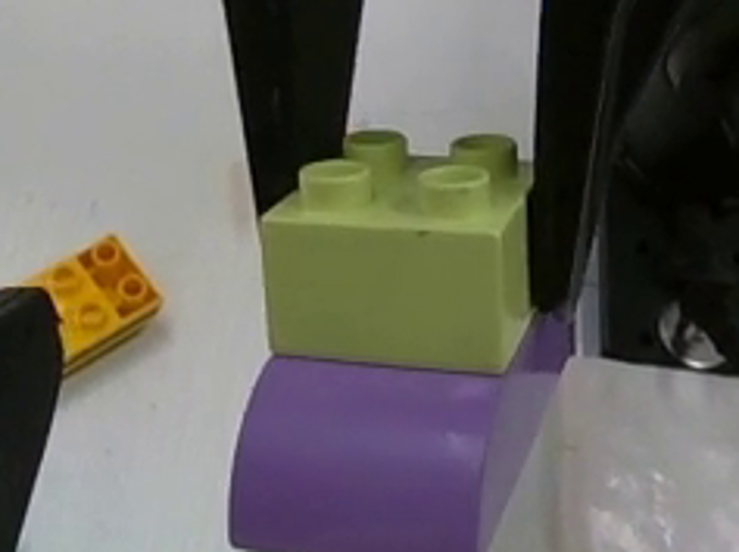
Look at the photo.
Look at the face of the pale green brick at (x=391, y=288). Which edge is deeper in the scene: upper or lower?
lower
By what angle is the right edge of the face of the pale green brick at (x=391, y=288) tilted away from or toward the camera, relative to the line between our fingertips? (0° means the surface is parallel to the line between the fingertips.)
16° toward
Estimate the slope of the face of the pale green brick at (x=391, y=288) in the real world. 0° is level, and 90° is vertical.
58°
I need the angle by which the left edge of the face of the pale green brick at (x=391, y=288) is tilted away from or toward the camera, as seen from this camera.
20° away
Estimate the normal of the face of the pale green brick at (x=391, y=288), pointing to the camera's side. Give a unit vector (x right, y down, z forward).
x=-0.33, y=0.38, z=-0.86
